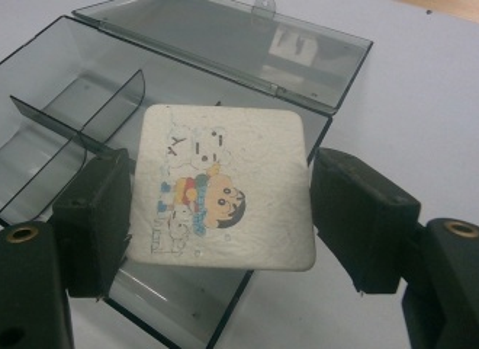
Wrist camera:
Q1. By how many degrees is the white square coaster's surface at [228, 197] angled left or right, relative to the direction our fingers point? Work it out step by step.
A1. Normal (right, down, forward): [0.13, -0.35, -0.93]
Fingers: [-0.13, -0.31, 0.94]
Result: 0°

